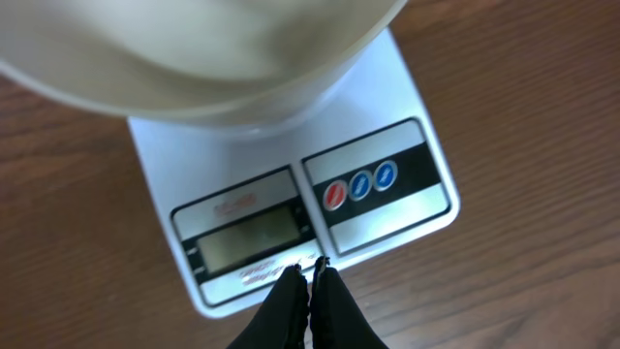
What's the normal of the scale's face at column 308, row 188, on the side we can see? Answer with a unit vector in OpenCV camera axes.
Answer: (0.04, -0.03, -1.00)
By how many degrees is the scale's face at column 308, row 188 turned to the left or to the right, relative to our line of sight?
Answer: 2 degrees right
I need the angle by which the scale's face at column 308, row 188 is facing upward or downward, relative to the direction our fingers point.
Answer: 28 degrees up
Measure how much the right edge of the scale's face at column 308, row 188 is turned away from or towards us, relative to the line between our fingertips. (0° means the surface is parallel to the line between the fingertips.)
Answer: 3 degrees away
